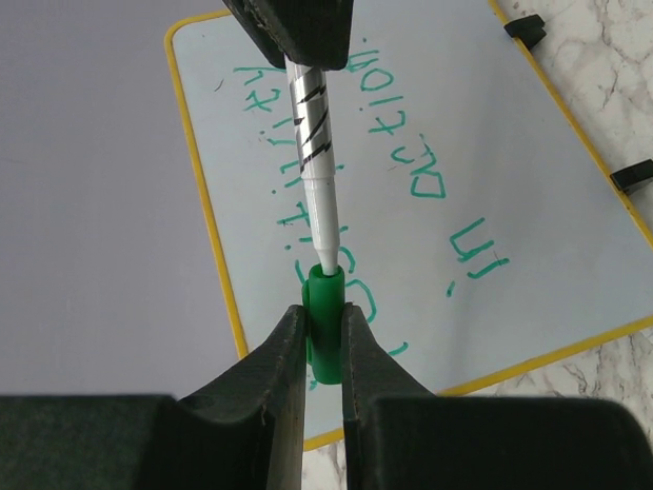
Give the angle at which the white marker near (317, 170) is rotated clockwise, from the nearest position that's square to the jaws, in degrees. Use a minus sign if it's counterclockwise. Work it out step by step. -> Ends: upper (303, 57); lower (330, 275)
Axis, lower to upper (right, down, forward): x=-0.12, y=-0.95, z=-0.28
Fingers: x=0.02, y=-0.75, z=0.67
Result: -7
